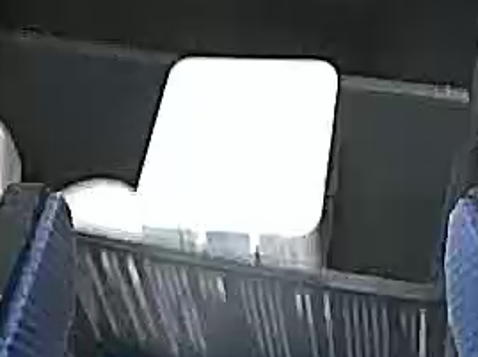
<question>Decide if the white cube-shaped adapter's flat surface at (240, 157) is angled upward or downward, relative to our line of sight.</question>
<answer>Up</answer>
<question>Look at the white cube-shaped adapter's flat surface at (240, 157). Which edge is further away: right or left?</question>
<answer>Left</answer>
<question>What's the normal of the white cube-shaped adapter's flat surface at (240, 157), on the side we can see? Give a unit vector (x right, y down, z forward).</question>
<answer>(-0.11, -0.63, -0.77)</answer>
